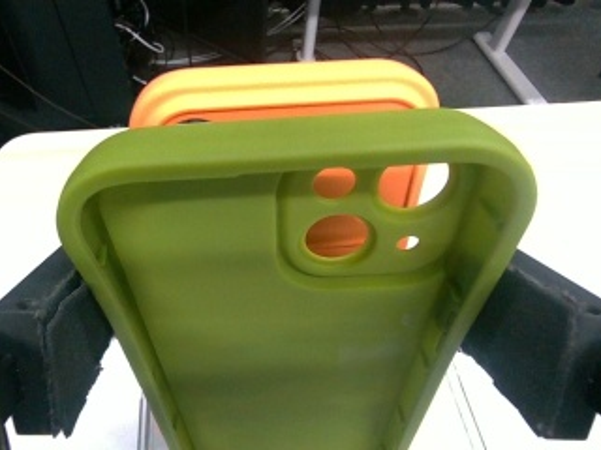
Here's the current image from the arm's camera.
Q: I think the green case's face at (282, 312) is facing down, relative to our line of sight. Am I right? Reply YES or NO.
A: YES
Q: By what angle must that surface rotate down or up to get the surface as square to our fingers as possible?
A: turn it up by 20°
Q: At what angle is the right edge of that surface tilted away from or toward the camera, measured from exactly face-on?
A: away by 7°
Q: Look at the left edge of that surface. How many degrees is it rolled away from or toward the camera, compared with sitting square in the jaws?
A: toward by 1°
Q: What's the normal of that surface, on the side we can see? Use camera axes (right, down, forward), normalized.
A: [0.12, 0.61, -0.78]
